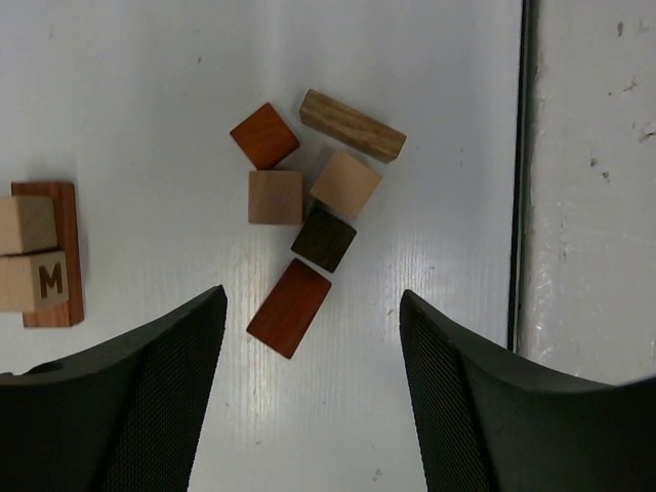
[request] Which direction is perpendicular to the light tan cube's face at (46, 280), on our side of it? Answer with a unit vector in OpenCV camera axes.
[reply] x=1.00, y=-0.02, z=0.01
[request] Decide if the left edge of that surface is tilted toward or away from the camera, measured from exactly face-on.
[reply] toward the camera
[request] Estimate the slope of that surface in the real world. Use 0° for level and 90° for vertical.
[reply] 89°
